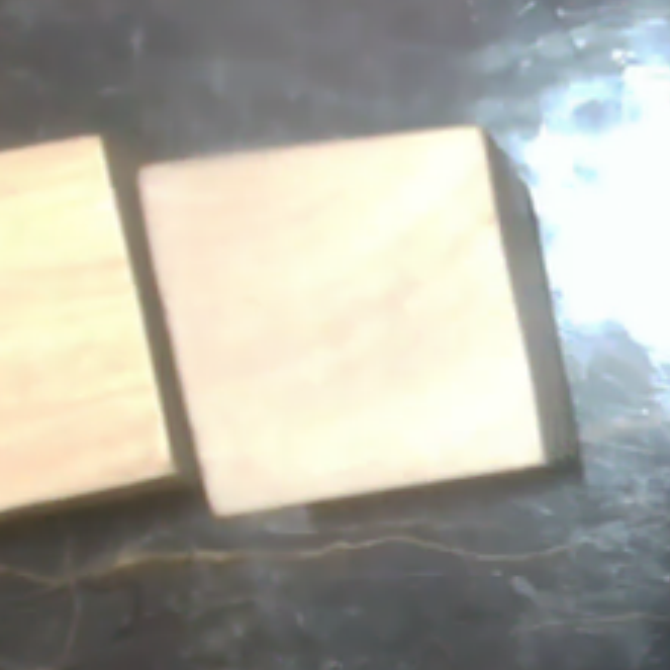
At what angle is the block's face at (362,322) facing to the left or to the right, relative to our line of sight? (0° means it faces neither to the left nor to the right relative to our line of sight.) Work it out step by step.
Normal (right, down, forward): (-0.25, -0.05, -0.97)
Result: 14 deg to the left
